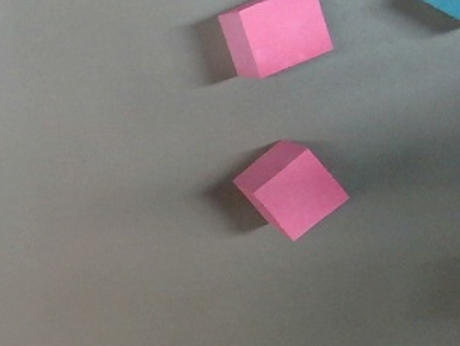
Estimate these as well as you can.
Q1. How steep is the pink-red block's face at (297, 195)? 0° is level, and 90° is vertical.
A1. 1°

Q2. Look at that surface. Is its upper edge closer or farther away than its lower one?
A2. closer

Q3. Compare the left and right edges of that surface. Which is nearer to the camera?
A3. left

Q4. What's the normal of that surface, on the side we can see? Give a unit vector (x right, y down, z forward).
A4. (0.29, 0.16, -0.94)

